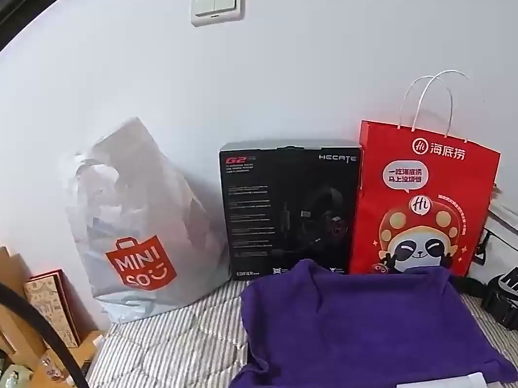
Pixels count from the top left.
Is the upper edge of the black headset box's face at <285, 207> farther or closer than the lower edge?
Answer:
closer
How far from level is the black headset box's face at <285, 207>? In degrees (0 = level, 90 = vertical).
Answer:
90 degrees
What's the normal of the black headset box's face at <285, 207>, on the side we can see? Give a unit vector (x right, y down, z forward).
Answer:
[-0.08, 0.31, -0.95]
